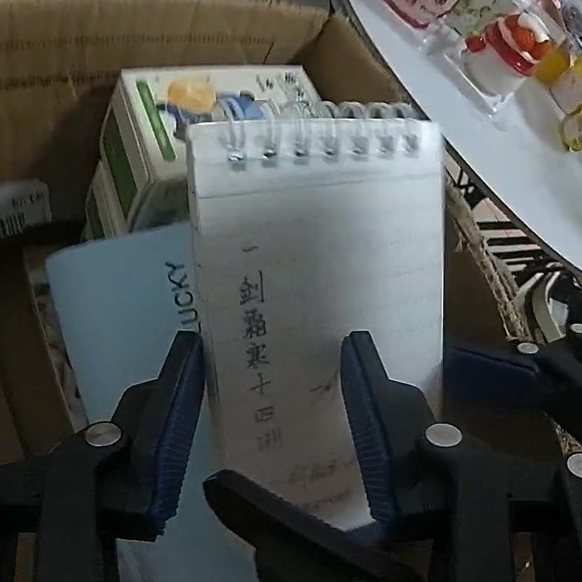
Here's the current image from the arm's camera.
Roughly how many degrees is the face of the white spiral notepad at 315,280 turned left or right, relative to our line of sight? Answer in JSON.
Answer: {"direction": "right", "degrees": 26}
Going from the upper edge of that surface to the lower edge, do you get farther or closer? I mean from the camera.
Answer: farther
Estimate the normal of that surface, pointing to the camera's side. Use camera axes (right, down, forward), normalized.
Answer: (0.37, 0.24, -0.90)
